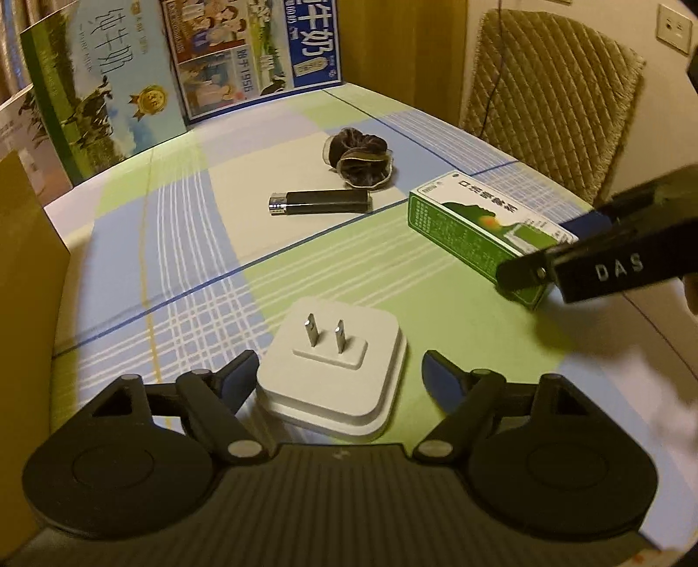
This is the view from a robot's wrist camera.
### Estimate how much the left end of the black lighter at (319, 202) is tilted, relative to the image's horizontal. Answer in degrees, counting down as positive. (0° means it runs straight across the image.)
2

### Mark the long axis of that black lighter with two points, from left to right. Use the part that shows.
(268, 204) and (371, 201)

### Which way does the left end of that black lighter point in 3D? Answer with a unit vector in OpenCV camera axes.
[-1.00, 0.01, 0.02]

